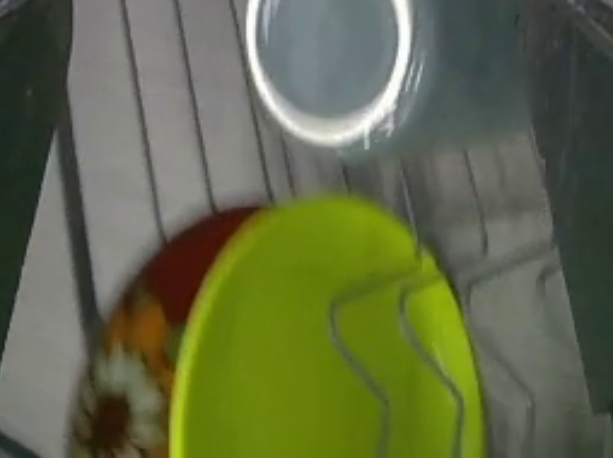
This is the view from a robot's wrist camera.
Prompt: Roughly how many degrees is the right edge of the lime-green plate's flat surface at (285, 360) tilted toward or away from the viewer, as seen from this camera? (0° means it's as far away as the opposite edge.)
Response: 39 deg away from the viewer

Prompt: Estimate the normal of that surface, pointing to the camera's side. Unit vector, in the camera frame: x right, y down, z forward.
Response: x=0.64, y=-0.09, z=-0.76

